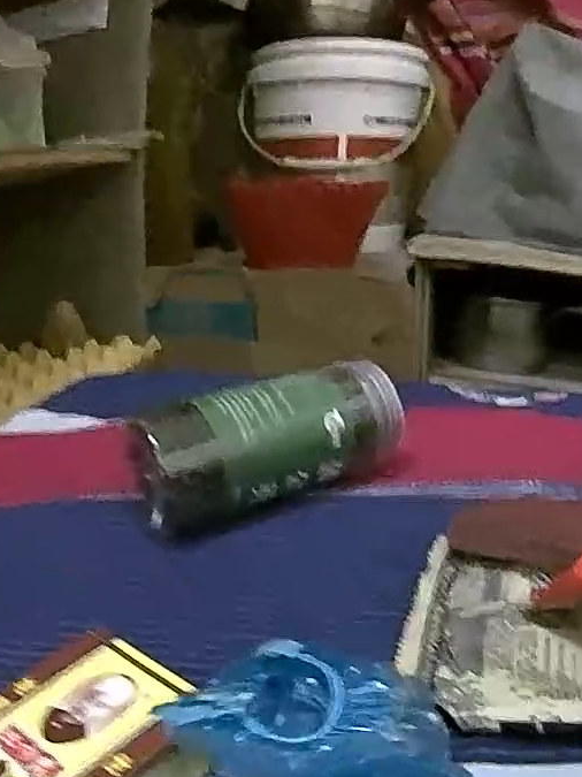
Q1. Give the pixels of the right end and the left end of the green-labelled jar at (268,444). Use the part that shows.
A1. (401,401) and (136,494)

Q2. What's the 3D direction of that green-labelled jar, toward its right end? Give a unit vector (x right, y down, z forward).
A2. x=0.83, y=-0.23, z=0.51

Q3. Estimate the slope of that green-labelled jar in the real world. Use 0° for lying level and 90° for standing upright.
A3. 3°

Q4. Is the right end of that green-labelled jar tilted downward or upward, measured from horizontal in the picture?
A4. up

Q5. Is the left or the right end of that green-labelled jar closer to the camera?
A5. left

